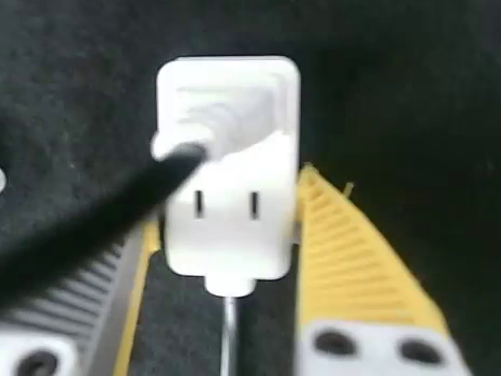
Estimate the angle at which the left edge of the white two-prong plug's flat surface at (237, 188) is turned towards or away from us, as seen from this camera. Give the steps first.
Normal (right, down, forward): x=-0.02, y=0.30, z=-0.95
Result: 3 degrees away from us.
